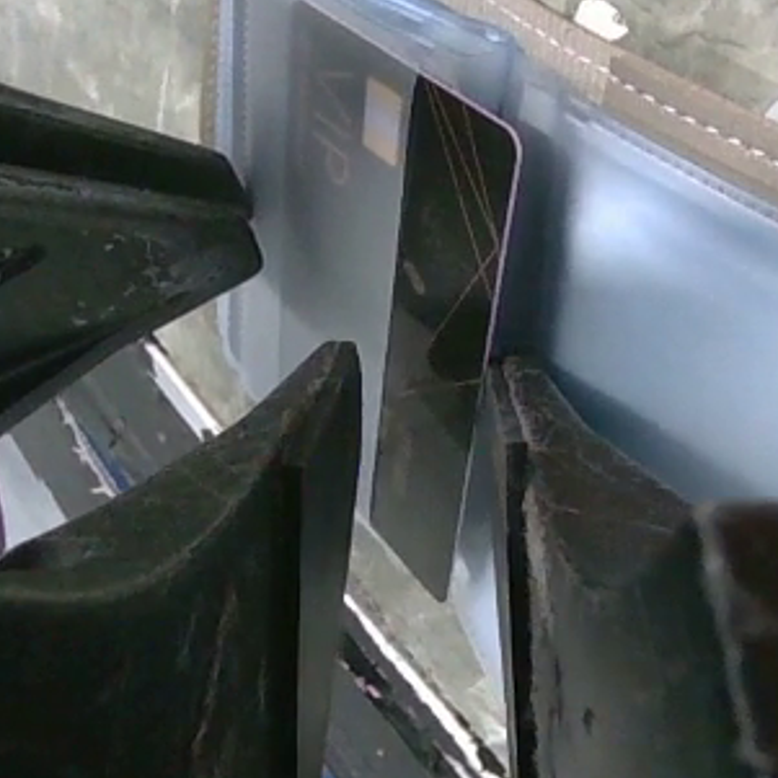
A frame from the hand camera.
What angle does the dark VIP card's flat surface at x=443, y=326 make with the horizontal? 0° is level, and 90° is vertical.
2 deg
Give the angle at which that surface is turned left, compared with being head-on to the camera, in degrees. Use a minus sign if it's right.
55
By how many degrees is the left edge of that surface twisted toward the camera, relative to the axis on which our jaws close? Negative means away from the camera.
-52
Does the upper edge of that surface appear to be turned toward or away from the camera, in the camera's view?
toward
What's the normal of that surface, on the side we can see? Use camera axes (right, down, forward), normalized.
x=-0.82, y=0.28, z=-0.49
